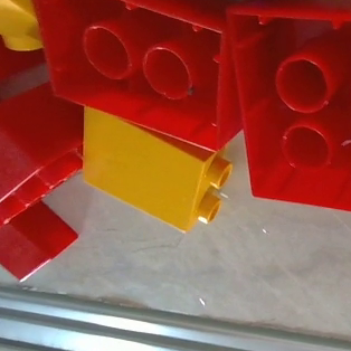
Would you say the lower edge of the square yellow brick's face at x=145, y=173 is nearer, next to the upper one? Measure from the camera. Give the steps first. Normal (right, down, forward): x=-0.50, y=0.50, z=-0.70
Result: No
